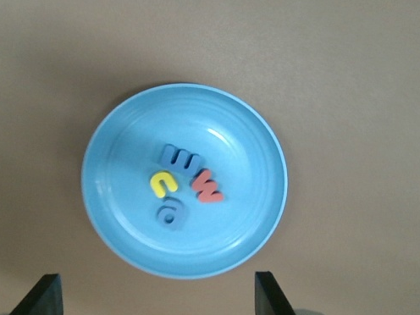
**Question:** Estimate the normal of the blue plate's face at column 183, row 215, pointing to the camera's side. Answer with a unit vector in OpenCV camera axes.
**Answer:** [0.05, 0.24, -0.97]

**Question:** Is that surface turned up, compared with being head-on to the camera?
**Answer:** Nope

